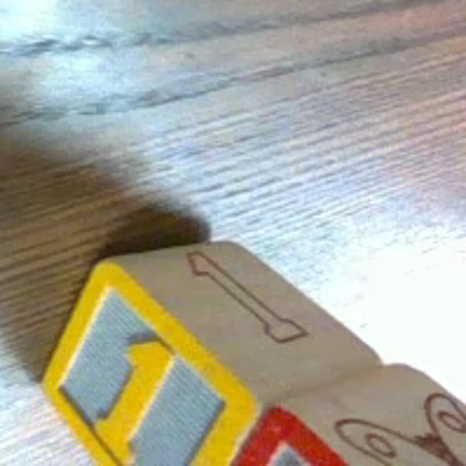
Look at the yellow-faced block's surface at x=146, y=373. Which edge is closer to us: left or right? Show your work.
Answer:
Normal (right, down, forward): (-0.59, 0.06, -0.81)
Result: right
